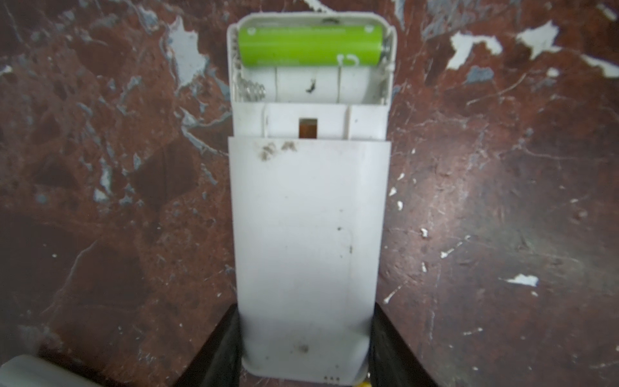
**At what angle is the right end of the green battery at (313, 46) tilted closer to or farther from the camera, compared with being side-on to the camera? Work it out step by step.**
Ends: right (388, 48); left (238, 45)
Axis, left to right (right, down, forward): (0.99, 0.07, -0.08)
Result: Closer by 6°

